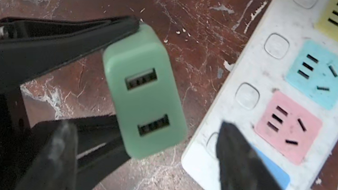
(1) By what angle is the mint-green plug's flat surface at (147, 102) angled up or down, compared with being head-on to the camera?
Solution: Down by 24°
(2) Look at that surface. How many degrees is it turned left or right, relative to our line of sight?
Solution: Right by 8°
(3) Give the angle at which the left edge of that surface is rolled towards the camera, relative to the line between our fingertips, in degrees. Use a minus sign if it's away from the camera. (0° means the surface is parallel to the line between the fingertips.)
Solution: 6
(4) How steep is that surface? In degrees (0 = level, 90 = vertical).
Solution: 32°
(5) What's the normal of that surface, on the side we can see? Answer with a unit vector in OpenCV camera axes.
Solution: x=0.19, y=0.38, z=-0.90
